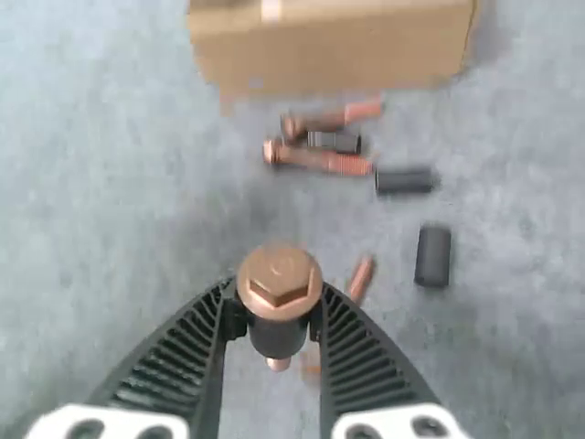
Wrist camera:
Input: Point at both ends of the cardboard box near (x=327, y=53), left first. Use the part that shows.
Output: (x=190, y=55) and (x=469, y=50)
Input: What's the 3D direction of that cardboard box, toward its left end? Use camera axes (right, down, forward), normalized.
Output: (-0.98, -0.04, 0.17)
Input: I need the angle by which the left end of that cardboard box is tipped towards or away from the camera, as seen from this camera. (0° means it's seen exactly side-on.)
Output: 6 degrees away from the camera
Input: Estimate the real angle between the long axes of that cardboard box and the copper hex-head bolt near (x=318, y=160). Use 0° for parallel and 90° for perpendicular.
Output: 11 degrees
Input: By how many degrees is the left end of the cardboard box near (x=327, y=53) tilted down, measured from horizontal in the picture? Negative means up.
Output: 1
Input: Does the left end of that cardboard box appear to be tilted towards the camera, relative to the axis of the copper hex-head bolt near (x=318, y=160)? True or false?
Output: True
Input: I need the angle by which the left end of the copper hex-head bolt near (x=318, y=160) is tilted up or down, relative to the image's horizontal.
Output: 10 degrees up
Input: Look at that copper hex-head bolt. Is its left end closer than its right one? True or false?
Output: False
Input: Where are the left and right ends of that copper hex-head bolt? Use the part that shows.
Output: (x=262, y=150) and (x=373, y=170)
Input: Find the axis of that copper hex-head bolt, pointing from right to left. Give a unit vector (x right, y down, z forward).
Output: (-0.94, -0.21, 0.27)
